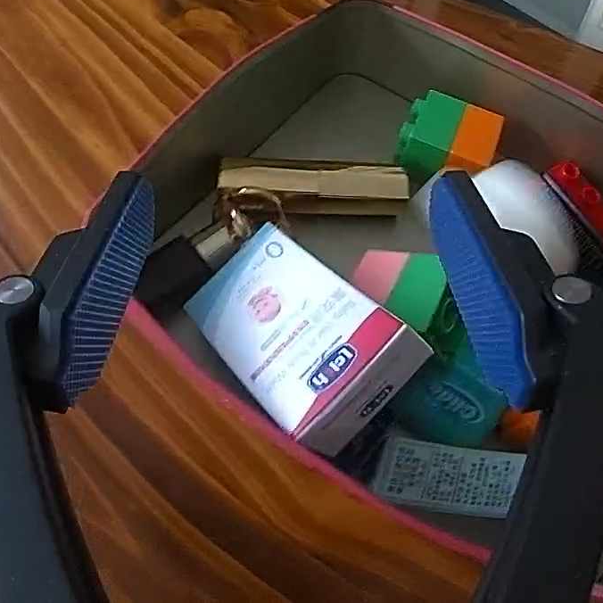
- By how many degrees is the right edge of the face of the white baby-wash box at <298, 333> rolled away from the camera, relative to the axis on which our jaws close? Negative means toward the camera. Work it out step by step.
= Normal (right, down, forward): [-0.43, -0.43, -0.79]
Line between the fingertips: [1.00, -0.01, 0.04]
Result: -27
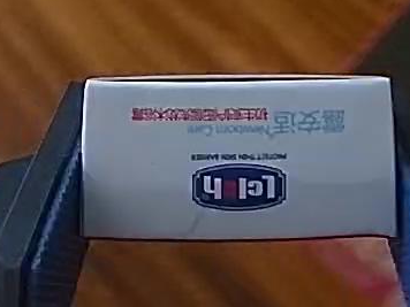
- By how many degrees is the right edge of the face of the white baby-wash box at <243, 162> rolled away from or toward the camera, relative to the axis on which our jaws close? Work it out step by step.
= Normal (right, down, forward): [-0.04, -0.27, -0.96]
Line between the fingertips: [1.00, 0.01, -0.02]
Result: 1 deg toward
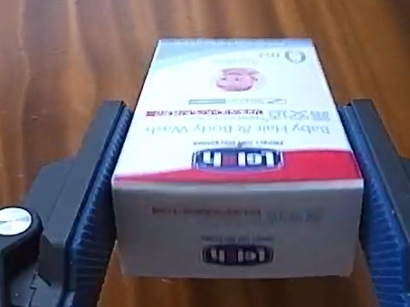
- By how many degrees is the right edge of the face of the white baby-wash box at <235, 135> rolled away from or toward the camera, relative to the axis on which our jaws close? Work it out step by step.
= Normal (right, down, forward): [-0.04, -0.79, -0.61]
Line between the fingertips: [1.00, 0.01, -0.03]
Result: 1 deg toward
